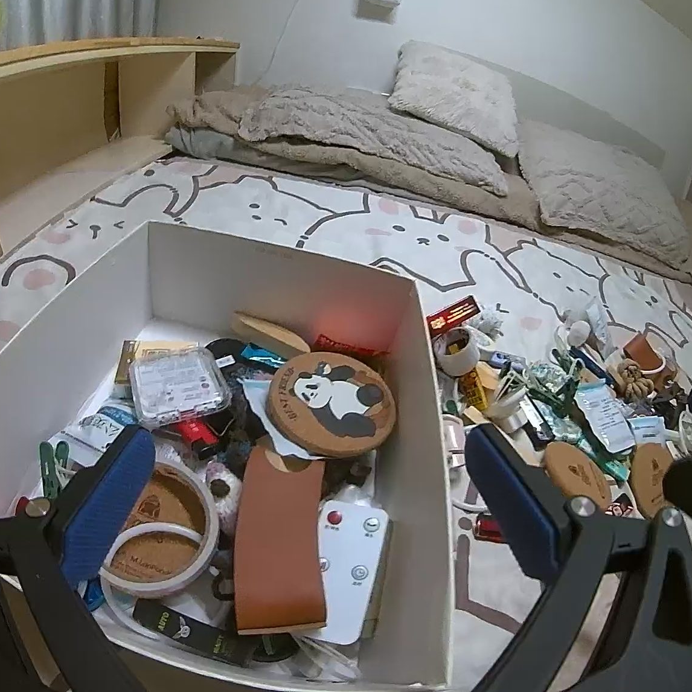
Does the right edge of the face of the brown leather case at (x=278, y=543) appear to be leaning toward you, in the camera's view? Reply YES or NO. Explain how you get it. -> Normal (right, down, forward): x=0.28, y=-0.73, z=-0.63
Result: NO
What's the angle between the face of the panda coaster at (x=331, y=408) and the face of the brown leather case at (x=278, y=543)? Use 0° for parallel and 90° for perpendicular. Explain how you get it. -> Normal (right, down, forward): x=0.26, y=-0.72, z=-0.64
Other normal: x=0.28, y=-0.73, z=-0.63
Result: 2°.
